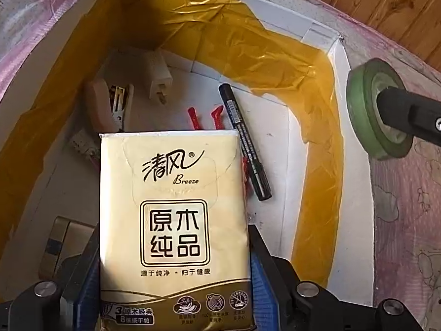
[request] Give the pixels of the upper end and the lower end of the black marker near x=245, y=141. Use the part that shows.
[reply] x=223, y=83 and x=265, y=199
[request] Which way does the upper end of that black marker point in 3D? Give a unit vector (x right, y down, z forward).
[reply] x=-0.28, y=-0.90, z=0.34
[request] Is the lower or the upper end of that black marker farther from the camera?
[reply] Upper.
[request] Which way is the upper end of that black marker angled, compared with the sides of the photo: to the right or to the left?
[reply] Left.
